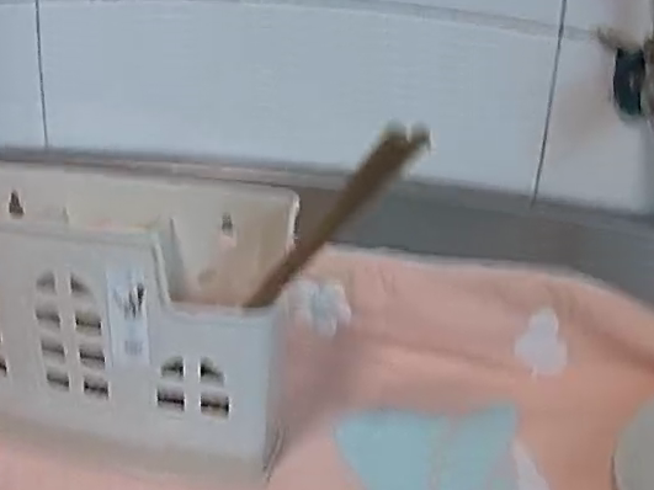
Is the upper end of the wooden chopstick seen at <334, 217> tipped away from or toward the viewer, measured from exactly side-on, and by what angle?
43° toward the viewer
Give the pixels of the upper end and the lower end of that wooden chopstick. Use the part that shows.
<420, 126> and <248, 310>
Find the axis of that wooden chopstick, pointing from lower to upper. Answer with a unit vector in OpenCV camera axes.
[0.50, -0.52, -0.69]
